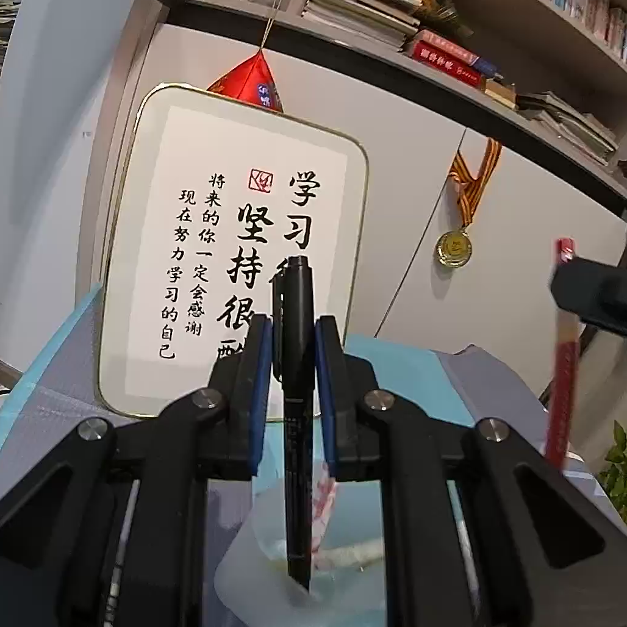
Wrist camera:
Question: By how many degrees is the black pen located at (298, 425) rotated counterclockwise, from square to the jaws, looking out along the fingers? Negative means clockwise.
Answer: 1

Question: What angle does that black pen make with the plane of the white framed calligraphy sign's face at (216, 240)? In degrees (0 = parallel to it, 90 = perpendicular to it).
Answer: 19 deg.

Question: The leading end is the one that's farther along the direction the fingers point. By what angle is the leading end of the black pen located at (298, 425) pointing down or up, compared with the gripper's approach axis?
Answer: 53 deg up.

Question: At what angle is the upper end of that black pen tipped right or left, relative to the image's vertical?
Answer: 1 deg left.

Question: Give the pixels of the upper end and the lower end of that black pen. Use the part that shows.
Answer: (296, 255) and (300, 589)

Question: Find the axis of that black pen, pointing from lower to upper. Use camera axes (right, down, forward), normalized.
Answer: x=-0.02, y=-0.99, z=0.16

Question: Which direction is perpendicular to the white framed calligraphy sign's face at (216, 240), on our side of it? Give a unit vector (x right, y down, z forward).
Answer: x=0.47, y=0.17, z=-0.86

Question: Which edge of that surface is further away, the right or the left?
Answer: The right edge.

